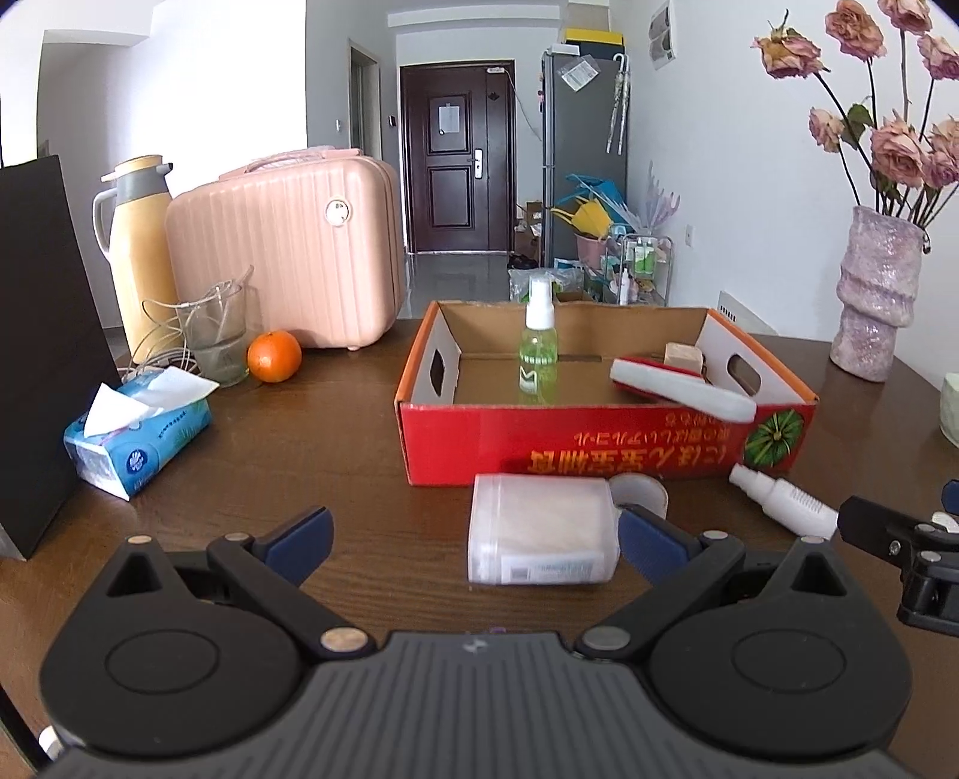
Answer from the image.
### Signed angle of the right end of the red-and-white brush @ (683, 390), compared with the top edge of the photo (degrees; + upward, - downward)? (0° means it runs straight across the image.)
-19

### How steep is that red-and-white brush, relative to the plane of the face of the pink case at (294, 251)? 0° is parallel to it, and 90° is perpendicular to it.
69°

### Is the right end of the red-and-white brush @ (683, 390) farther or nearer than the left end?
Nearer

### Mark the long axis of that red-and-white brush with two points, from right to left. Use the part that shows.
(754, 416) and (611, 366)

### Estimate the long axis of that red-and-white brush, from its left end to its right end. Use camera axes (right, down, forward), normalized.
x=0.05, y=0.15, z=-0.99

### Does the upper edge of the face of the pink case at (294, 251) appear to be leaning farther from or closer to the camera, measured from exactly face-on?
Closer to the camera

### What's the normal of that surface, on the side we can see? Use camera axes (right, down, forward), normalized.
x=-0.02, y=0.49, z=-0.87

